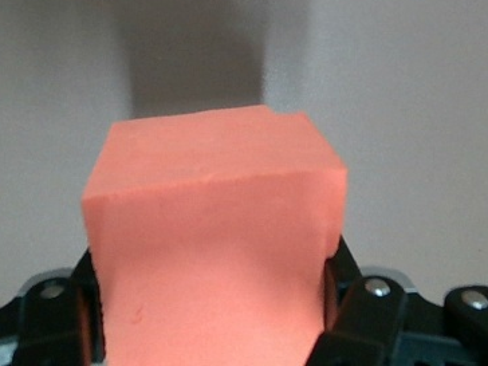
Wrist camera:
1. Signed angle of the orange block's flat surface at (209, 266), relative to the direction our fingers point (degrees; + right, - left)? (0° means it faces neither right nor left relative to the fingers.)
5
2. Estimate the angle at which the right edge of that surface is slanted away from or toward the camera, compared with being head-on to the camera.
away by 2 degrees
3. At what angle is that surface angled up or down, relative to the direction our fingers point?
down by 6 degrees
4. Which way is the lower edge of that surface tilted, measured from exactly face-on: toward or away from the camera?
away
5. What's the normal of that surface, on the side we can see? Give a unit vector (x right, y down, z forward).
[0.08, 0.46, -0.89]
